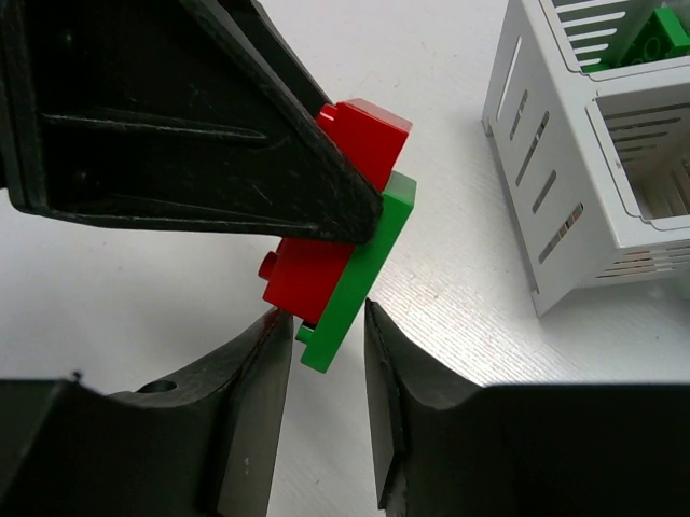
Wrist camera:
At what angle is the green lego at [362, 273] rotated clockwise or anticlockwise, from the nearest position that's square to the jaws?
clockwise by 28 degrees
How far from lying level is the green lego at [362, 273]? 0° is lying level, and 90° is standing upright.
37 degrees
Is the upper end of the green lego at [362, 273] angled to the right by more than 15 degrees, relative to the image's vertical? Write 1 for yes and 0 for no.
1
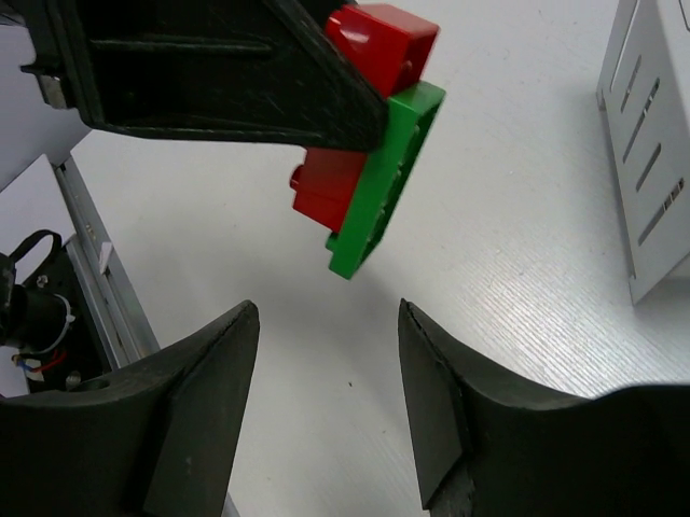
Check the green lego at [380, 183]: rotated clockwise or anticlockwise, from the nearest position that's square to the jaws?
clockwise
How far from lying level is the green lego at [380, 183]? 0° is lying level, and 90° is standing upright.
39 degrees
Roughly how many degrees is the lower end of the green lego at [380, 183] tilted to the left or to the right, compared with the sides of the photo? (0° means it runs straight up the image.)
left by 25 degrees
